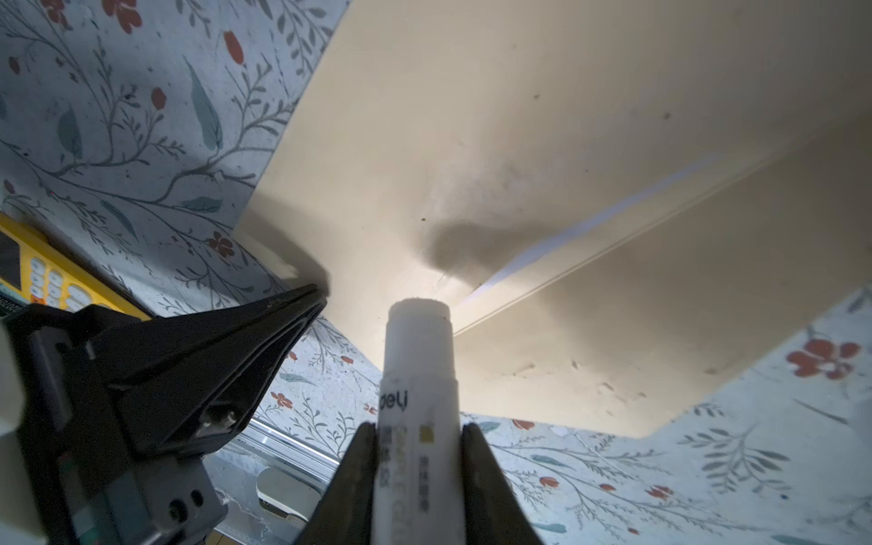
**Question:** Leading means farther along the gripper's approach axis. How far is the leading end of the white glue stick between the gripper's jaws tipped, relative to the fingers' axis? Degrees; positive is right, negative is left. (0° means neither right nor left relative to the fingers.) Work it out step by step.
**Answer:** Ends: upper (419, 299); lower (418, 544)
Axis, lower to upper (right, down, forward): x=-0.03, y=-0.83, z=0.56
Fingers: x=-0.06, y=-0.47, z=0.88
Result: 0

